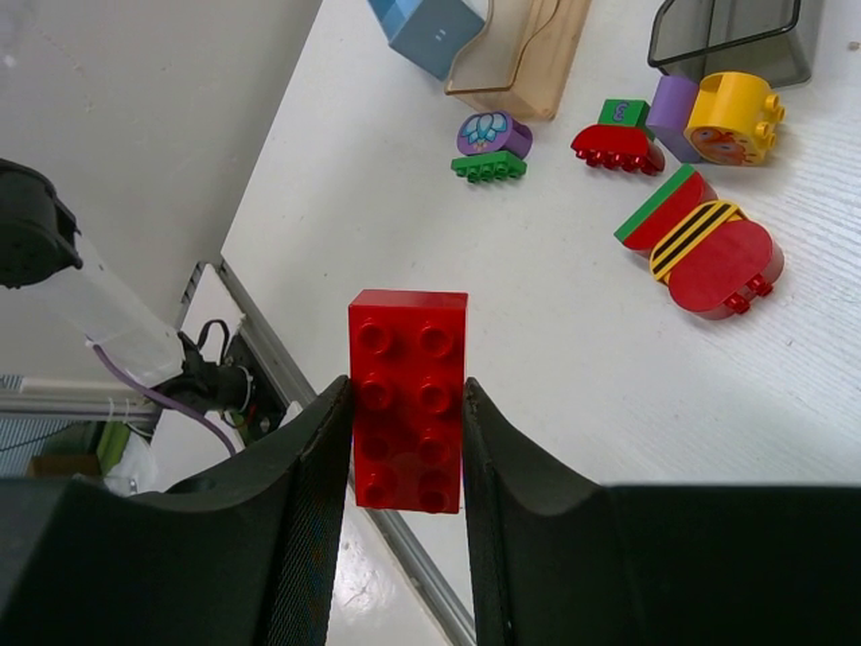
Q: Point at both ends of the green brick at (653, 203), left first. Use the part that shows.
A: (616, 238) and (692, 166)
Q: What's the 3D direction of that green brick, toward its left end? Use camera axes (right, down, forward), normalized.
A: [-0.60, 0.66, 0.45]
